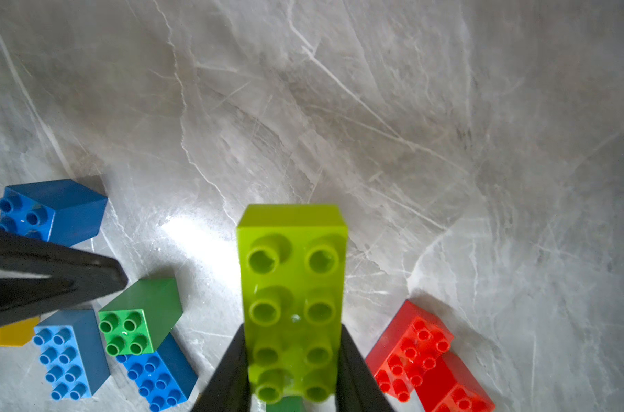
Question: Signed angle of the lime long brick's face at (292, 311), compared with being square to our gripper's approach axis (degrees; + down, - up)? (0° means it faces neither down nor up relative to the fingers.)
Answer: -10

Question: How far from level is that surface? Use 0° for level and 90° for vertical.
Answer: 6°

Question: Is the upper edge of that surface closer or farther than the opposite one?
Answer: Closer

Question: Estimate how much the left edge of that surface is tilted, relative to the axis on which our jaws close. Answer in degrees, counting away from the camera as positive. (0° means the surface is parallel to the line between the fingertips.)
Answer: -2

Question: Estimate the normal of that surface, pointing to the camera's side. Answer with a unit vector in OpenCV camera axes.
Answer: x=0.11, y=0.30, z=-0.95

